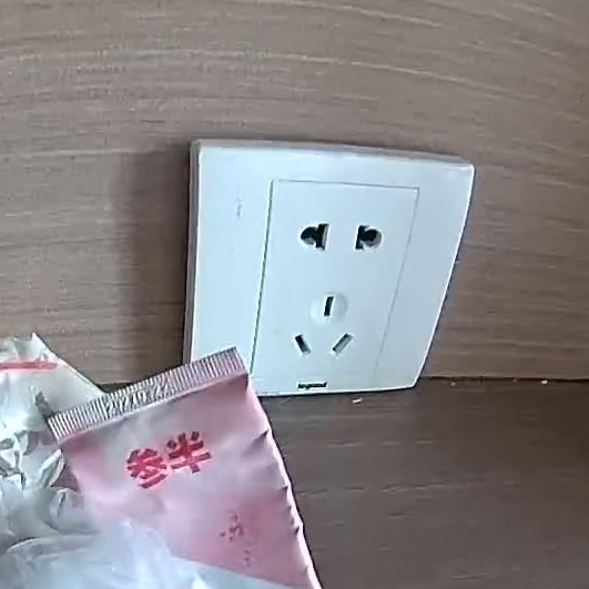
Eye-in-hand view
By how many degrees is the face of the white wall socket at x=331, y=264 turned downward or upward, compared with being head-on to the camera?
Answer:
Downward by 29 degrees.
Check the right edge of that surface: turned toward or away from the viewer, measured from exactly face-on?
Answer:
Away from the viewer.
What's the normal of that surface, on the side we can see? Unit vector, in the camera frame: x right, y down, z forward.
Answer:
x=0.30, y=0.50, z=-0.81
